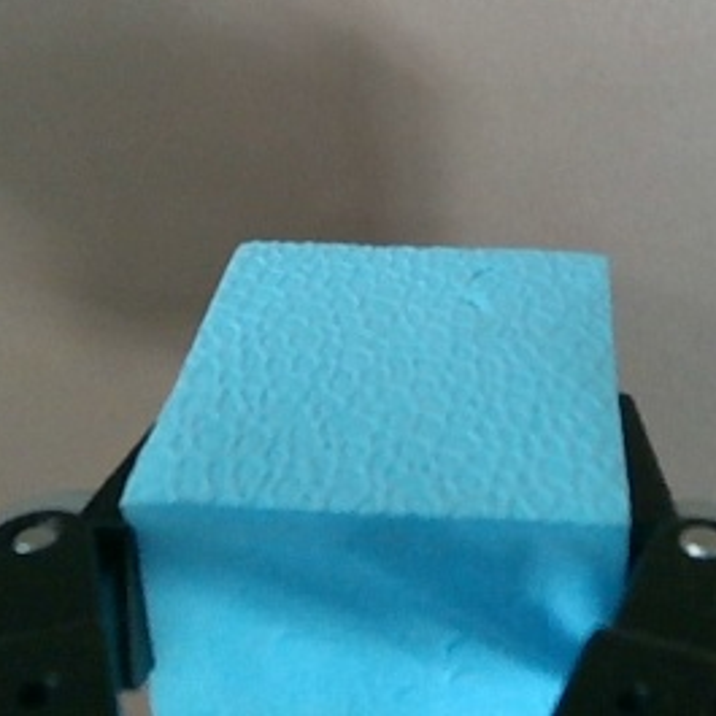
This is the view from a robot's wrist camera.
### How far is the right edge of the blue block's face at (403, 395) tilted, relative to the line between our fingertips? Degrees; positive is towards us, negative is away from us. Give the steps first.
Normal (right, down, forward): [-0.01, -0.75, -0.66]
Line between the fingertips: [0.99, 0.00, -0.11]
Result: -4

